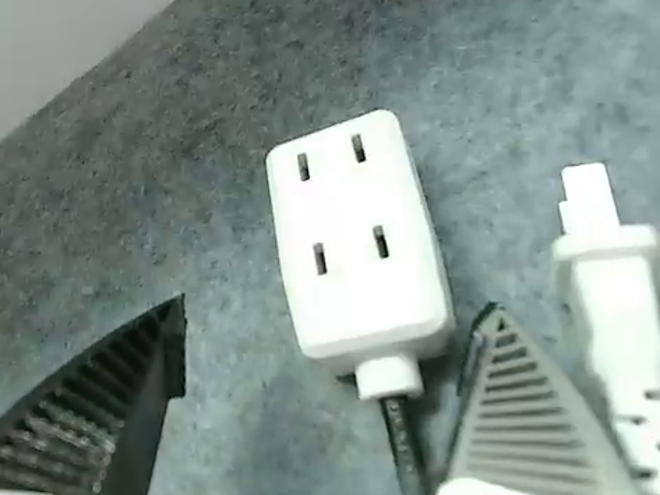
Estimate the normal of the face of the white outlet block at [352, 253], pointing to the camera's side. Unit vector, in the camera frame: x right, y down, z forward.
x=-0.26, y=-0.39, z=-0.88
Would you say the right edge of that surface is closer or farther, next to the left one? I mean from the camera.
closer
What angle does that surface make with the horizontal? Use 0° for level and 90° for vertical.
3°
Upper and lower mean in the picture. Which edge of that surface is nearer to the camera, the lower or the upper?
the lower edge
